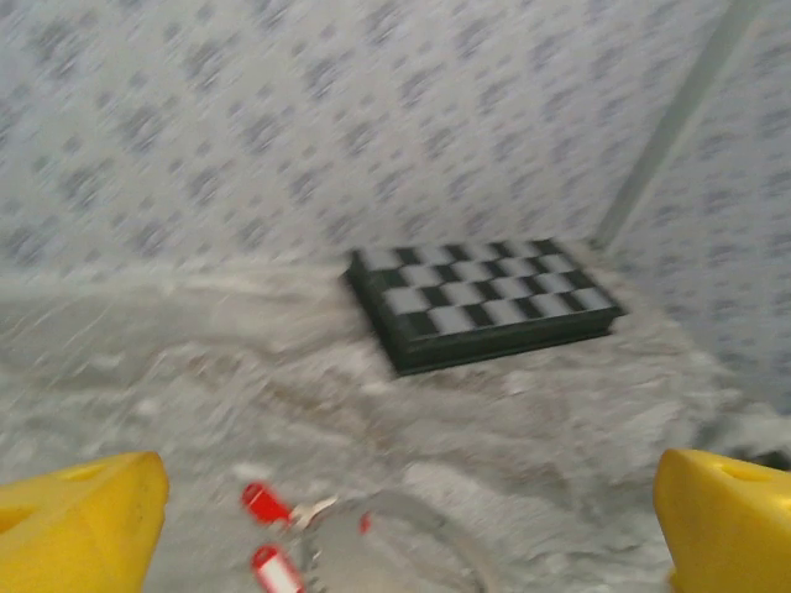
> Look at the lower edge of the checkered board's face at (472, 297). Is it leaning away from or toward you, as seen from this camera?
toward me
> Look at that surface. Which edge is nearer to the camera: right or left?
the left edge
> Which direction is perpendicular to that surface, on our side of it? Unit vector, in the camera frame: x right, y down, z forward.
x=0.24, y=-0.74, z=-0.63
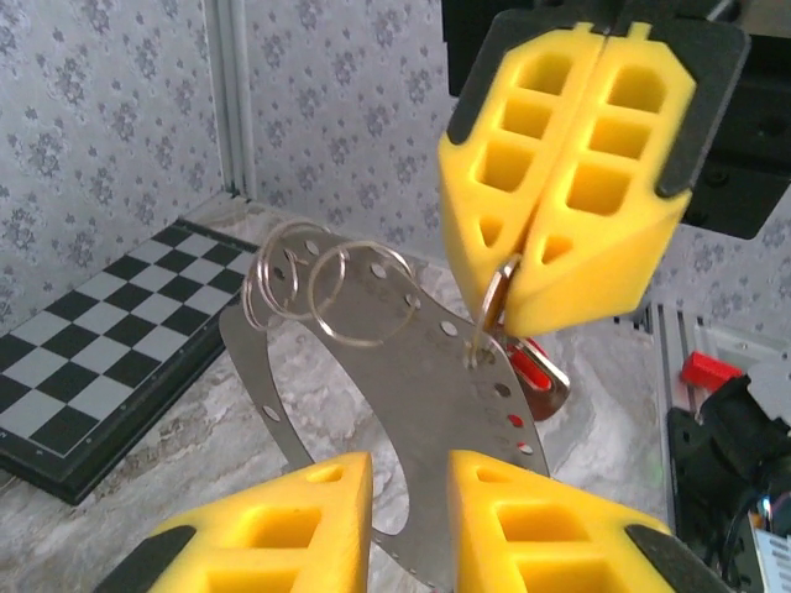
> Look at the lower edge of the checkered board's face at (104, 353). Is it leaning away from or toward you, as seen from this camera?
toward me
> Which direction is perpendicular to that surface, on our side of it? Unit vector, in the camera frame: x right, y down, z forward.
x=0.13, y=-0.75, z=-0.65
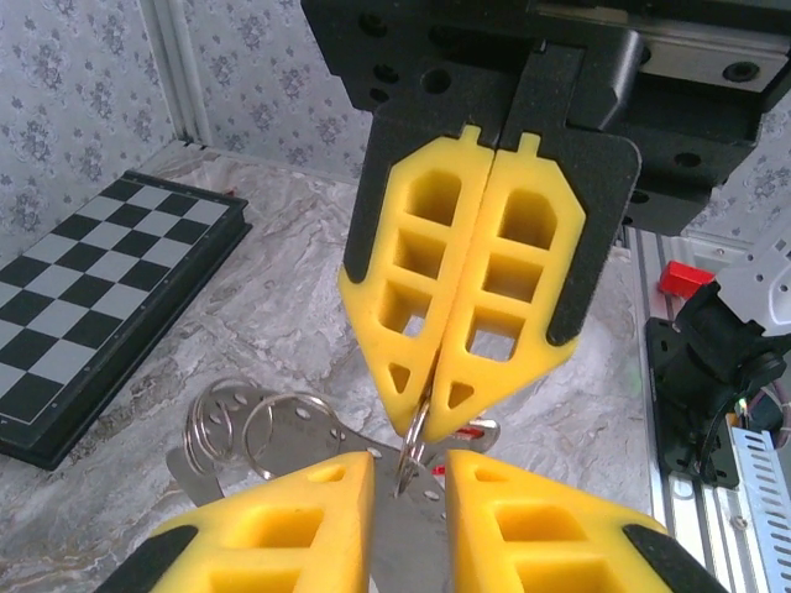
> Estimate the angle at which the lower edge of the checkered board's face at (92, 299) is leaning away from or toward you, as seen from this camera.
45 degrees toward me
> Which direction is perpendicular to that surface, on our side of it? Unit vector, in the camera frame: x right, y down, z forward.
x=0.08, y=-0.68, z=-0.73
